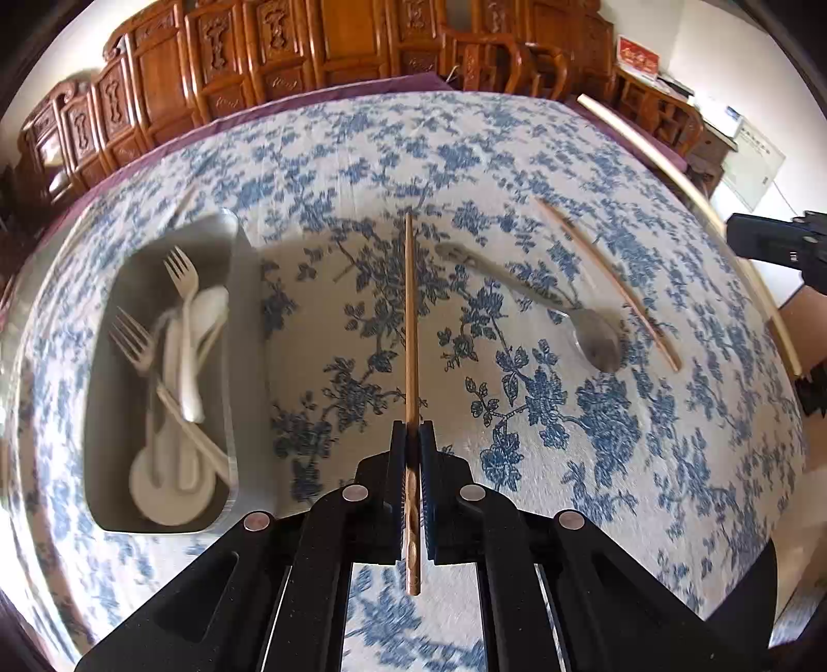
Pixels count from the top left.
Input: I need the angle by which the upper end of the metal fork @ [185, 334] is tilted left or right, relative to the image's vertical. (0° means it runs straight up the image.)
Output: left by 2°
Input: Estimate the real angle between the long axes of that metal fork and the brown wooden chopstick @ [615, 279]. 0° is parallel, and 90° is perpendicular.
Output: 4°
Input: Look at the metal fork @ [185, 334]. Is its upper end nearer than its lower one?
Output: no
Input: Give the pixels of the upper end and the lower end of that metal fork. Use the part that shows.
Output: [188, 245] and [195, 423]
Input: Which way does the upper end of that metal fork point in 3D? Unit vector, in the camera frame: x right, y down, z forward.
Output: [-0.46, -0.74, 0.48]
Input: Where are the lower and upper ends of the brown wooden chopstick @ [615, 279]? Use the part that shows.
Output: [678, 370] and [539, 198]
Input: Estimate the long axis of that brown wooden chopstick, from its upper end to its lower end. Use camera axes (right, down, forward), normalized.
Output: [0.41, 0.79, -0.46]
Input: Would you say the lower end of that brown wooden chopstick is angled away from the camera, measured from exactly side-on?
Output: no
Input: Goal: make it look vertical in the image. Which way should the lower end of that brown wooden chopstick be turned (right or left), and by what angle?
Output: turn it left by 39°
